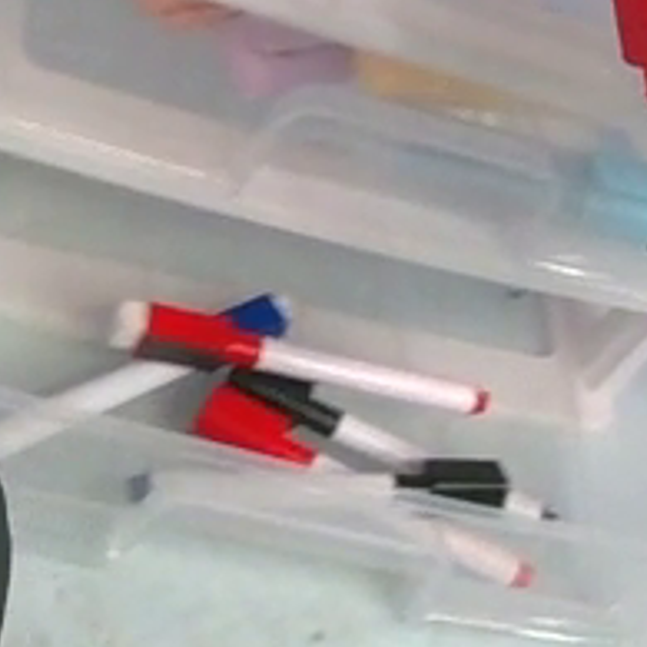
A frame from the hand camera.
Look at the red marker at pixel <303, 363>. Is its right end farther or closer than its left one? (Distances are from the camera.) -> Farther
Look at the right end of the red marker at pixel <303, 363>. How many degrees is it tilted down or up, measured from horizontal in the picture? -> 12° down
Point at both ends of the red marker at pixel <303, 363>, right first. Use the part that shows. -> <489, 404> and <114, 321>
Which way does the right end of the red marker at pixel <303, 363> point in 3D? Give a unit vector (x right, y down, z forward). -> x=0.91, y=0.21, z=0.36
